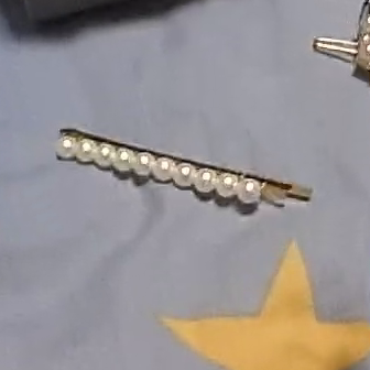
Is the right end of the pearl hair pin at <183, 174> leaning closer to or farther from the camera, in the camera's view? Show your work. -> Ends: right <309, 203>; left <57, 141>
Axis, left to right (right, down, forward): x=0.95, y=0.24, z=-0.19
Result: closer to the camera
